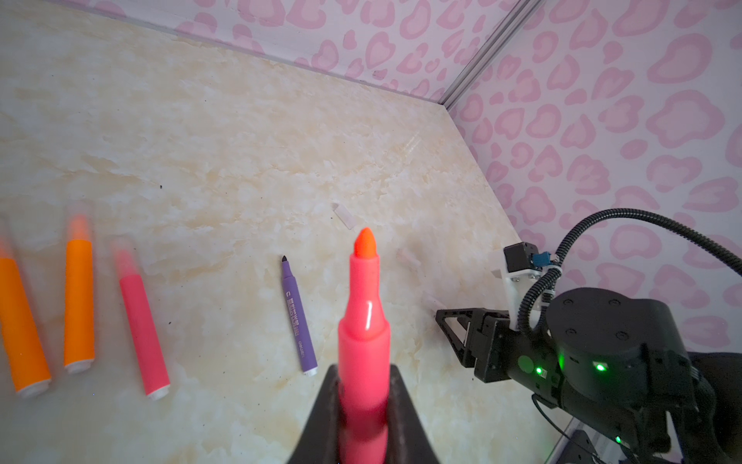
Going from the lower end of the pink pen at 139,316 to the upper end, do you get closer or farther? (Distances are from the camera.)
Farther.
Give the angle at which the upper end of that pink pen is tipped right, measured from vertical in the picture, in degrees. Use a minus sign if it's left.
-14
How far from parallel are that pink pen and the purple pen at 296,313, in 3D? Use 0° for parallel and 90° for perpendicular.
9°.
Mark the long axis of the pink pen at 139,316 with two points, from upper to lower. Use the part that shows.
119,237 and 159,398
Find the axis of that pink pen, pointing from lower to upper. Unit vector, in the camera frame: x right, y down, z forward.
(-0.49, -0.83, 0.26)
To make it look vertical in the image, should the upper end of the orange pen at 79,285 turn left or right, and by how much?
Turn it left by 1°.
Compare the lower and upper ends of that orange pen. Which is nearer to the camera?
The lower end.
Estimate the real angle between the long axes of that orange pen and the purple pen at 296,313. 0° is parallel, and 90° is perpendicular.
2°.
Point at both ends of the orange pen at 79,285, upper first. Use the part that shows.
80,202 and 78,372
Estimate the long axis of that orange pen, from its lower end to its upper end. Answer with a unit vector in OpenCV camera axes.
(-0.38, -0.86, 0.34)
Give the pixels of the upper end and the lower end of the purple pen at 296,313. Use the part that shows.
282,256 and 311,375
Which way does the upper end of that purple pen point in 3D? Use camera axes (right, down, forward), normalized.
(-0.35, -0.88, 0.32)
